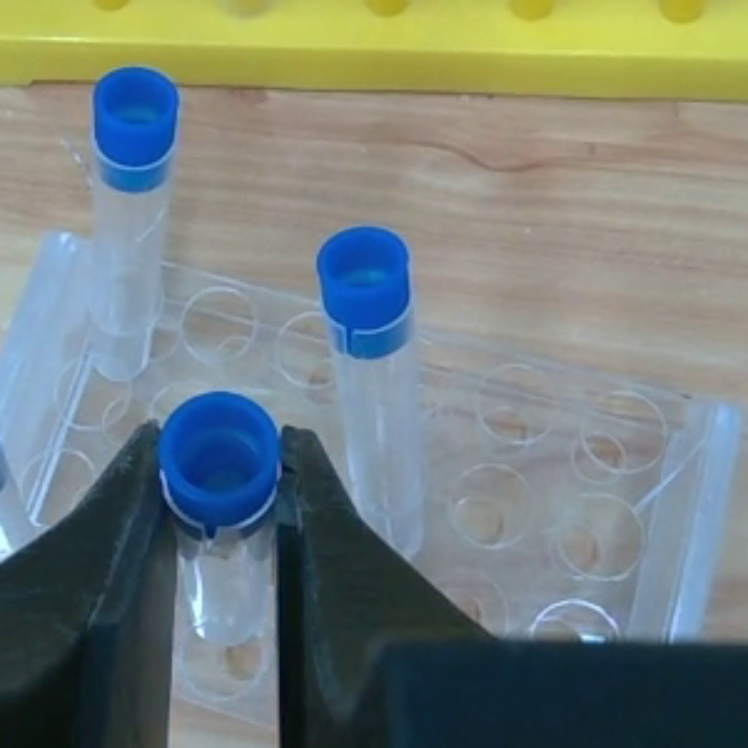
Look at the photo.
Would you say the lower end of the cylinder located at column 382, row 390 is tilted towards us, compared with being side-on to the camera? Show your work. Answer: Ends: lower column 407, row 557; upper column 356, row 227
Axis, upper to lower (right, down, forward): x=0.08, y=0.52, z=0.85
Result: no
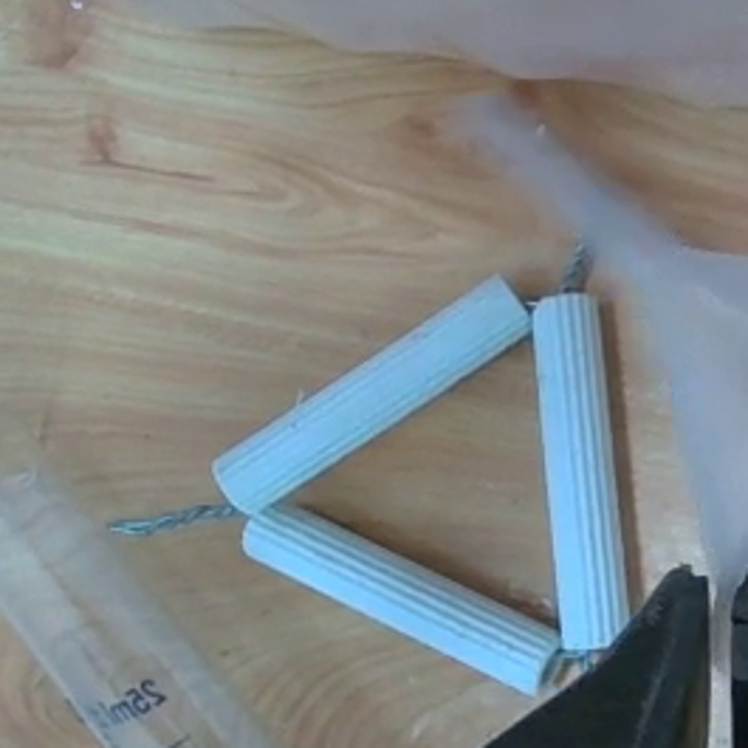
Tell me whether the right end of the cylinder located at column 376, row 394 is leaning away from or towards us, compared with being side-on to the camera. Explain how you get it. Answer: Ends: right column 519, row 300; left column 225, row 495
Axis, left to right (right, down, forward): x=0.80, y=-0.56, z=-0.23
Result: towards us
